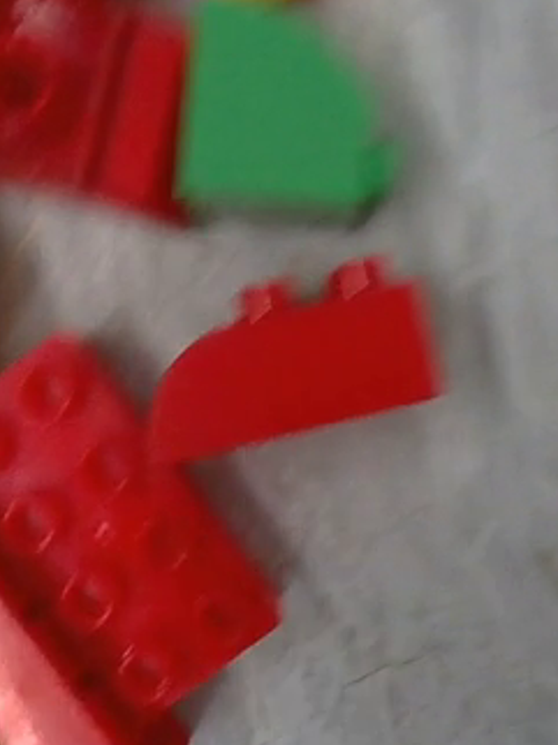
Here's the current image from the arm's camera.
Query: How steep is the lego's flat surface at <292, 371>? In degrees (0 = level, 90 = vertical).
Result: 2 deg.
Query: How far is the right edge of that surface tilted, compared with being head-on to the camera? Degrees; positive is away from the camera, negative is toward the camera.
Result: -1
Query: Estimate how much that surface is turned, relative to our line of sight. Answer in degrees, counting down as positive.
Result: 2
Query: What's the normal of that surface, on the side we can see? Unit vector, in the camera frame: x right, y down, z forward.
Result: x=-0.03, y=0.03, z=-1.00
